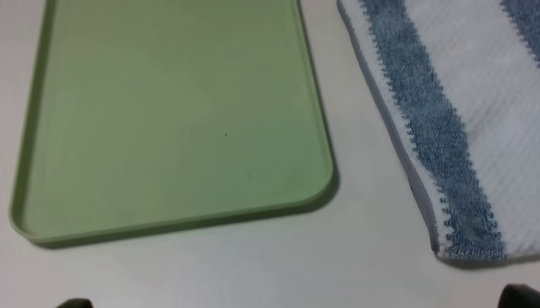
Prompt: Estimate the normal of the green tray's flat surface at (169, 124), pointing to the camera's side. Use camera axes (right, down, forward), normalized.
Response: [-0.08, -0.59, -0.80]

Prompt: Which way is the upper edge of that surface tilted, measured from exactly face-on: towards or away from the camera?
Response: Away from the camera

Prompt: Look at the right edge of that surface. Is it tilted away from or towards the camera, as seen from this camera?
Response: Towards the camera

